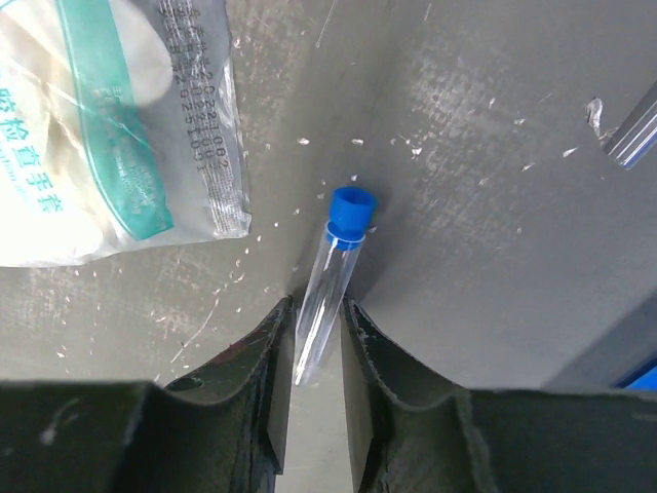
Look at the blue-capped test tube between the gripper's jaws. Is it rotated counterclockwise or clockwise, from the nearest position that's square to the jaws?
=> CW
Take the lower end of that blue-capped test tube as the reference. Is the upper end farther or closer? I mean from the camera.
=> closer
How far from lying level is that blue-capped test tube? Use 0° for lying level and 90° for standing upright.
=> 3°
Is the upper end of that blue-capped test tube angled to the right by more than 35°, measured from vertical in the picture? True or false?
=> false
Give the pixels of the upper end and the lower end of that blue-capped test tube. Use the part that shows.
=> (x=358, y=188) and (x=296, y=384)
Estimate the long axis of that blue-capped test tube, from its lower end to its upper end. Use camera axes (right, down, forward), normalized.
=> x=0.23, y=-0.79, z=-0.57
